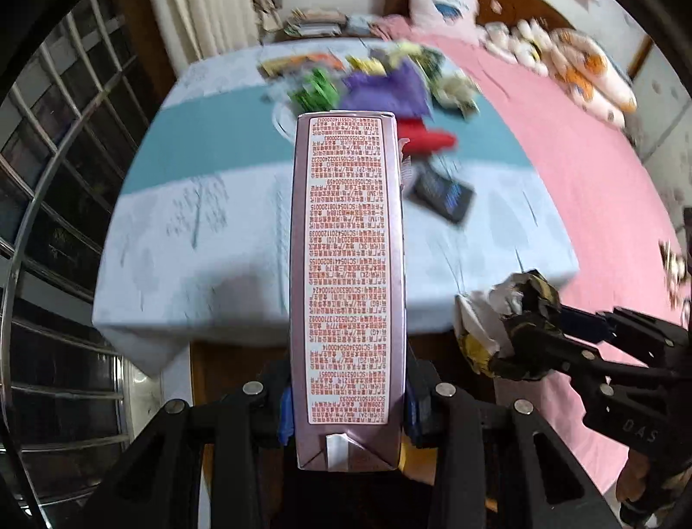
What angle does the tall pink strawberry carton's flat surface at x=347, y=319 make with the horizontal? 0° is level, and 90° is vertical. 16°.
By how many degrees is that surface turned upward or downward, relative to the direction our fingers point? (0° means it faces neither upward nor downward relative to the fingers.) 20° up.
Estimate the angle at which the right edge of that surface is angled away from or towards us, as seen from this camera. 1° away.
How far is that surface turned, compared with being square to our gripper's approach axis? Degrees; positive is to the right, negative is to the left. 0
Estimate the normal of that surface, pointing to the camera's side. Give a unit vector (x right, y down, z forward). x=0.01, y=-0.11, z=-0.99
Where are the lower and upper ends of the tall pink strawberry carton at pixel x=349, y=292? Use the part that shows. x=349, y=472 and x=348, y=110
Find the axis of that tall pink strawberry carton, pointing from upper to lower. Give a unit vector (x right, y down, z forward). x=0.00, y=0.99, z=-0.11
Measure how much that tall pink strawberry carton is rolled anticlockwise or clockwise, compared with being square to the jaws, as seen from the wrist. 0°.
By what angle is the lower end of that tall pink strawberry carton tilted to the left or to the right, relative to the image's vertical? 0°.
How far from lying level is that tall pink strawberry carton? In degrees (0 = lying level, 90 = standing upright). 16°.
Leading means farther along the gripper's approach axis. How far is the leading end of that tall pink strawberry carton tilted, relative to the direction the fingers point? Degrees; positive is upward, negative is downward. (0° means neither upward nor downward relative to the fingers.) 69
